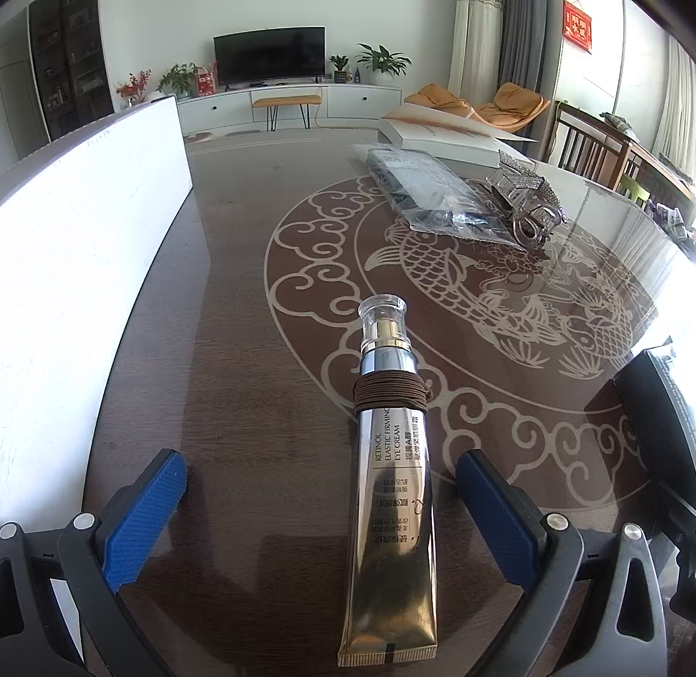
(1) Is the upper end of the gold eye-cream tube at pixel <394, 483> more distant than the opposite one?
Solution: yep
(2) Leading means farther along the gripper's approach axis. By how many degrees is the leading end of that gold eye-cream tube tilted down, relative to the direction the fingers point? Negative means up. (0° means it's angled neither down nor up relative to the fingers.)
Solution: -43
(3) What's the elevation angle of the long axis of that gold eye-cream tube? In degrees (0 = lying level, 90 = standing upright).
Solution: 4°
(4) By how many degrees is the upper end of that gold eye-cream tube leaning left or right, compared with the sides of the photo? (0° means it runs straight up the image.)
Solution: 1° left
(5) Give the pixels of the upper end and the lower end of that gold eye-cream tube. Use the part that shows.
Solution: <382, 294> and <388, 668>
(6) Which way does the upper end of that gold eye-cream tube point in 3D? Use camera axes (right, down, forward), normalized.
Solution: x=-0.01, y=-0.81, z=0.58
